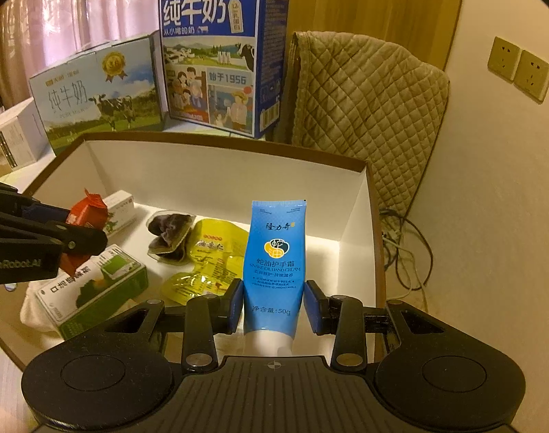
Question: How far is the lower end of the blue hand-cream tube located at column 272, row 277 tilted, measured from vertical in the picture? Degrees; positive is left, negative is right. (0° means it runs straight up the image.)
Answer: 3

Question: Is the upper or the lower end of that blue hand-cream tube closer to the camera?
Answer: the lower end

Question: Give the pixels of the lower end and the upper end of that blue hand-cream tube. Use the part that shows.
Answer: column 268, row 356 and column 277, row 198

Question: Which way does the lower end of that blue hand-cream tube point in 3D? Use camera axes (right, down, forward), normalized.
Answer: (-0.04, 0.72, -0.70)

